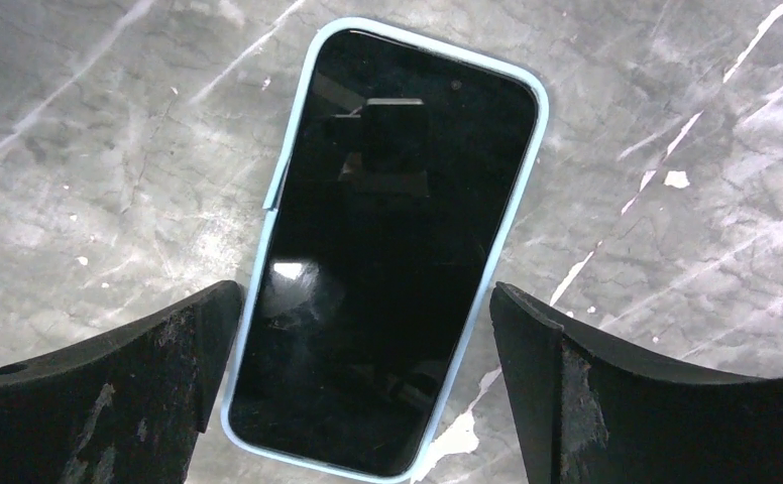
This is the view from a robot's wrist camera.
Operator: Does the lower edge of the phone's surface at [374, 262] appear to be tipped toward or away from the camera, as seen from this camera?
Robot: Away
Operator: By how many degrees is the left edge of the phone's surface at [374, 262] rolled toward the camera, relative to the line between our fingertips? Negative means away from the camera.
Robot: 1
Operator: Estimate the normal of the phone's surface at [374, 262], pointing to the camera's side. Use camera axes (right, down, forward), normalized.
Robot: x=0.04, y=0.24, z=-0.97
